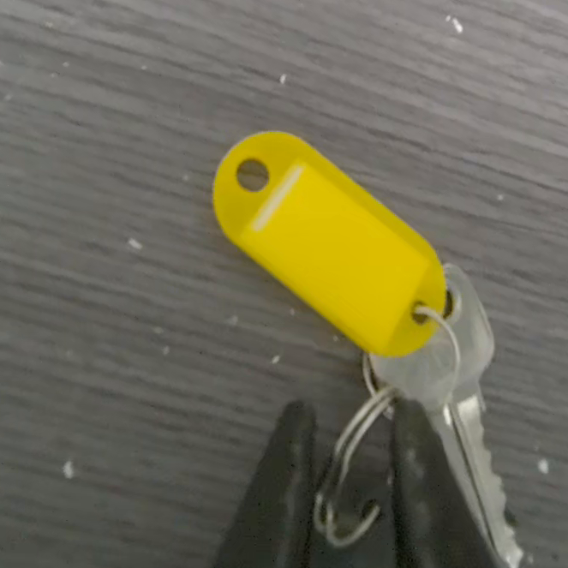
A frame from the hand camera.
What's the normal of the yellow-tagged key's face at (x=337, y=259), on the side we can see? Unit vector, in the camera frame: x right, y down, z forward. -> (0.02, 0.05, -1.00)
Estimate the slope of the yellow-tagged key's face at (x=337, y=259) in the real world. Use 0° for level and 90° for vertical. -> 5 degrees
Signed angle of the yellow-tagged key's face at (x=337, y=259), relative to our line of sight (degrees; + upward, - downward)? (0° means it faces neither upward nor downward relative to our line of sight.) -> -1
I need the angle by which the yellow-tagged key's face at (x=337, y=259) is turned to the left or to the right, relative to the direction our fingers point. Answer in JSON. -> {"direction": "right", "degrees": 10}
